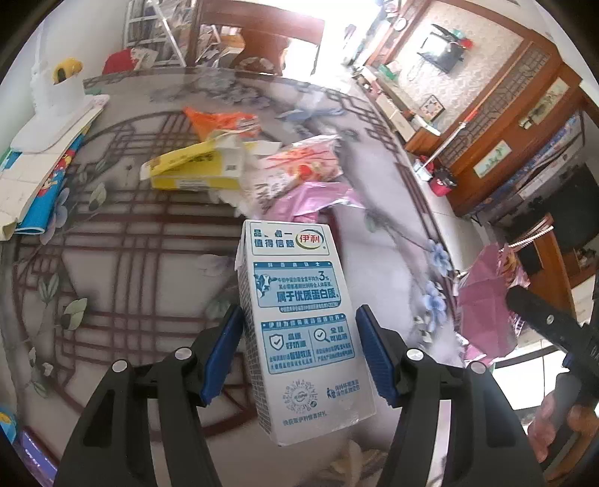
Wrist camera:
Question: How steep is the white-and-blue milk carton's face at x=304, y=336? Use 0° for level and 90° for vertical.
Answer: 3°.

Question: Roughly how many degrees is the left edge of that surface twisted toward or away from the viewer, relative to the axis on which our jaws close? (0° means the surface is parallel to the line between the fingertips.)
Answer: 20° toward the viewer.

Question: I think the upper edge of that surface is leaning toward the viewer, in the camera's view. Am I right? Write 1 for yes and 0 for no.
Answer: 0

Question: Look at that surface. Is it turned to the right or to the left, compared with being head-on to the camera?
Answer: To the right.

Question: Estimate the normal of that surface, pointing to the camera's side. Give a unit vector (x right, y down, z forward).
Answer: [0.35, -0.51, -0.79]

